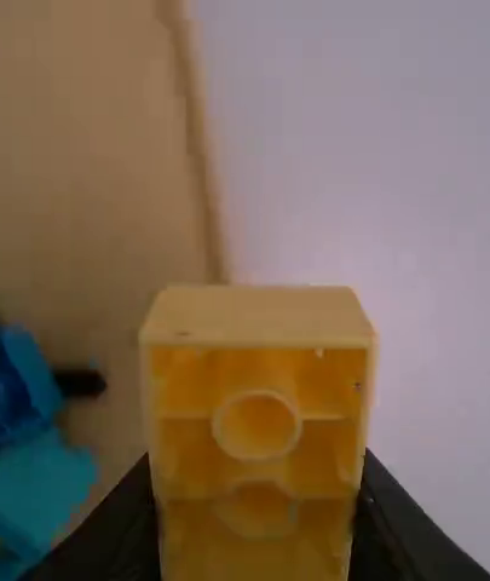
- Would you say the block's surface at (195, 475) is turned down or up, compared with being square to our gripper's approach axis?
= Up
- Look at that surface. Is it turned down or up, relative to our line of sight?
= Down
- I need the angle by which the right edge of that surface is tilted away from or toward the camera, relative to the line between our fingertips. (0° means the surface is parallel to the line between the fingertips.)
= 1° away
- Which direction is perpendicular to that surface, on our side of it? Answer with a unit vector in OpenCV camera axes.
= (-0.01, 0.26, -0.96)
